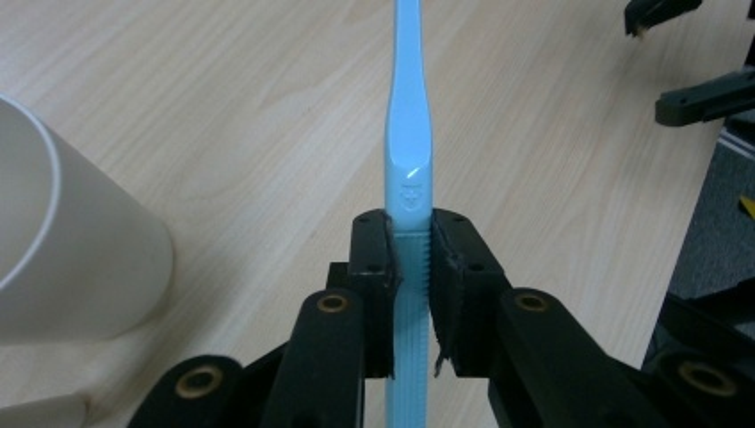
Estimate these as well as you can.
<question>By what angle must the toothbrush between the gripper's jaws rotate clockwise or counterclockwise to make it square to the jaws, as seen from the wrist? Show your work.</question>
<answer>Ends: upper (408, 0); lower (411, 427)
Axis, lower to upper (right, down, forward): [-0.02, -1.00, -0.09]
Fingers: [0.00, -0.30, 0.95]
Result: turn it 1 degree clockwise</answer>
